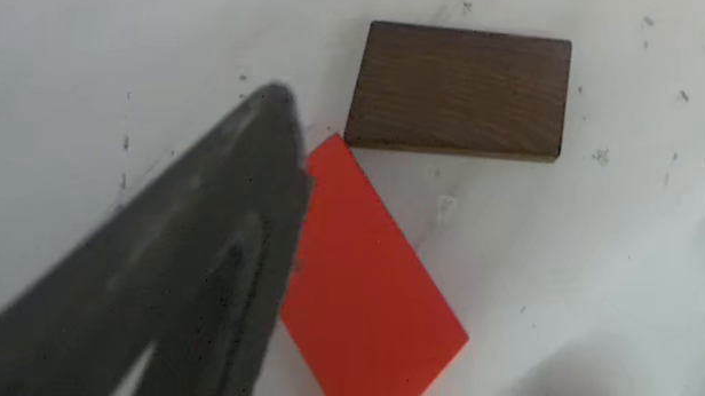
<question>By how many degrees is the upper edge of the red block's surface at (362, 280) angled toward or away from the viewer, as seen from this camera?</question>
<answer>0 deg.</answer>
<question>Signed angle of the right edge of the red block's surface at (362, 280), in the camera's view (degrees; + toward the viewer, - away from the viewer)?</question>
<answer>4</answer>
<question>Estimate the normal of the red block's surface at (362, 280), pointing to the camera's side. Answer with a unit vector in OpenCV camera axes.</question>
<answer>(-0.09, -0.07, -0.99)</answer>
